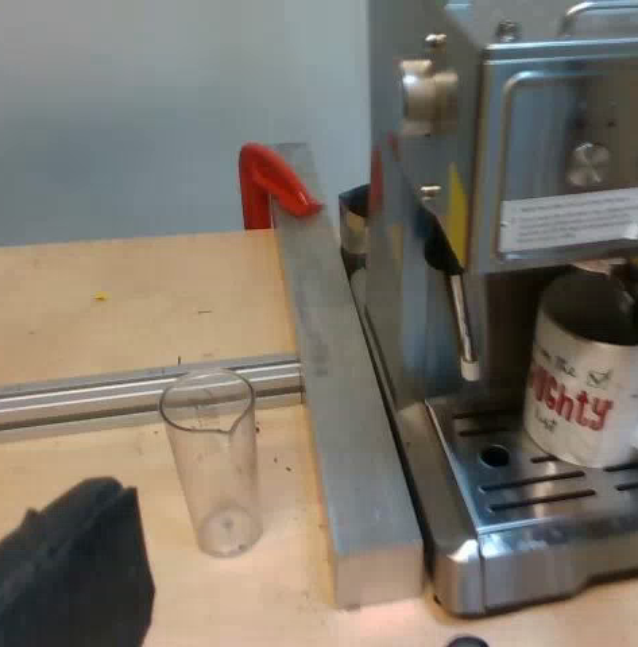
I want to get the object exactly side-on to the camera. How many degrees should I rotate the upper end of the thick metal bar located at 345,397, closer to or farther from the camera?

Turn it 52° closer to the camera

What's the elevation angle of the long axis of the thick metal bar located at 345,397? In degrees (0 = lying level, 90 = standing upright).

0°

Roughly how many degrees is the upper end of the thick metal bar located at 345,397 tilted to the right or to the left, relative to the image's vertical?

13° left

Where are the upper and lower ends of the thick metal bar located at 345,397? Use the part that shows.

300,199 and 390,601

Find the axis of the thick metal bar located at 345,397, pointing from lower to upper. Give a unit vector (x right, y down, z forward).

x=-0.12, y=-0.58, z=0.80

